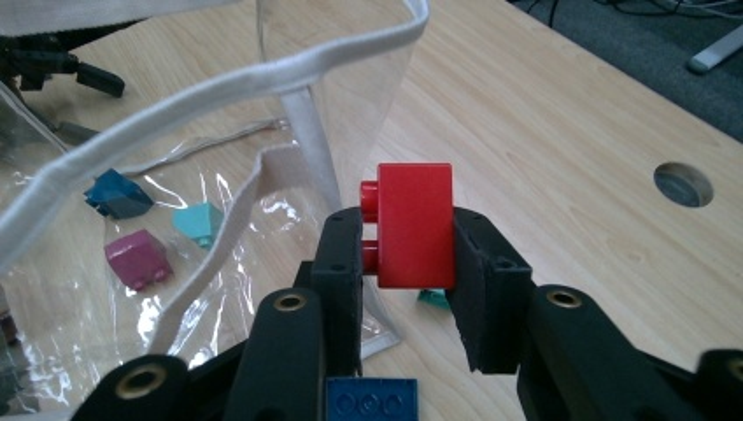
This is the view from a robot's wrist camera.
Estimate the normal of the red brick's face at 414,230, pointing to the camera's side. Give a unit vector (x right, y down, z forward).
x=-0.03, y=-0.14, z=-0.99
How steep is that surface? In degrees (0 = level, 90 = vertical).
21 degrees
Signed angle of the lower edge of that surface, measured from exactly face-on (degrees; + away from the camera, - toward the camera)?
-5
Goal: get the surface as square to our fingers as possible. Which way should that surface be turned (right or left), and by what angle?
turn it right by 2 degrees
